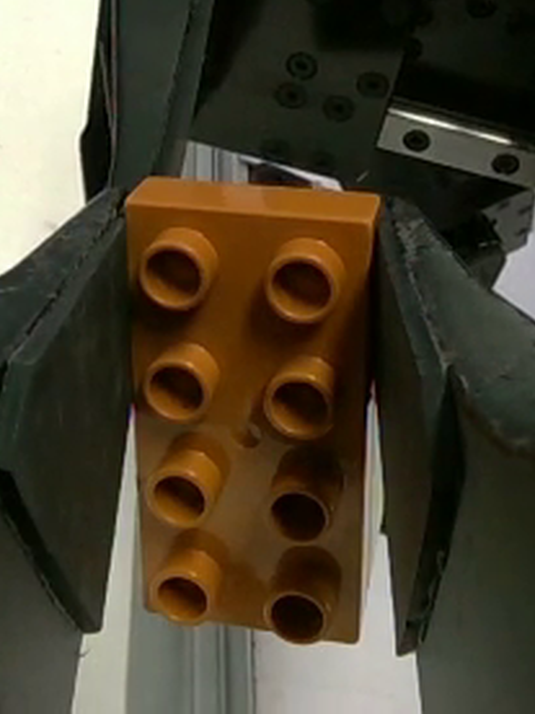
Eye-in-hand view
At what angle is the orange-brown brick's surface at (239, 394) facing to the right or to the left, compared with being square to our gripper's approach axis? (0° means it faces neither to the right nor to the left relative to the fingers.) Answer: 7° left
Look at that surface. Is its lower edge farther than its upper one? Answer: yep
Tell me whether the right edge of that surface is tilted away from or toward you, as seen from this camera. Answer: toward
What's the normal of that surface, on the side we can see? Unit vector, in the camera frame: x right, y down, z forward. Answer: x=-0.13, y=0.49, z=-0.86
